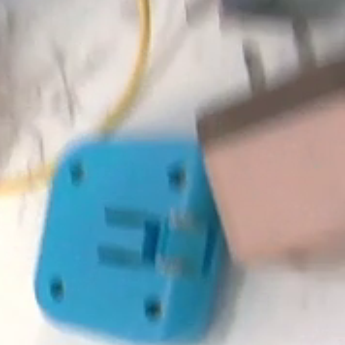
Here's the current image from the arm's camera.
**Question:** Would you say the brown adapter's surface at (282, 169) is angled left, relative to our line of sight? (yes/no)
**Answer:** Yes.

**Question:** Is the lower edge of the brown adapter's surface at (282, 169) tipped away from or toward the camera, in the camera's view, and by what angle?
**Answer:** 10° toward.

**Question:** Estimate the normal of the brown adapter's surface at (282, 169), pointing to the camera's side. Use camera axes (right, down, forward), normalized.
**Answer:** [-0.54, -0.15, -0.83]

